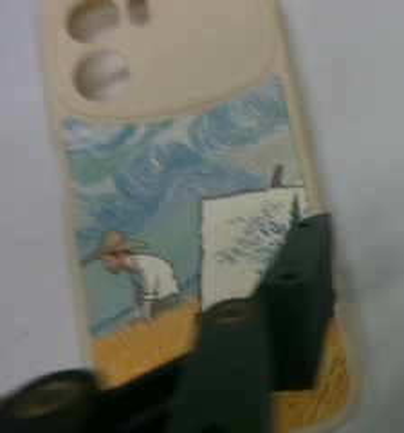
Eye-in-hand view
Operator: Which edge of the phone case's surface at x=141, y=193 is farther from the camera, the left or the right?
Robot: The left edge.
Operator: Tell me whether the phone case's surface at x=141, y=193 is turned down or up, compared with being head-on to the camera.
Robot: Up.
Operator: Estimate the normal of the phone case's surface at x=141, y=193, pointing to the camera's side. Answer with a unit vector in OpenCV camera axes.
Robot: (-0.32, -0.20, -0.93)
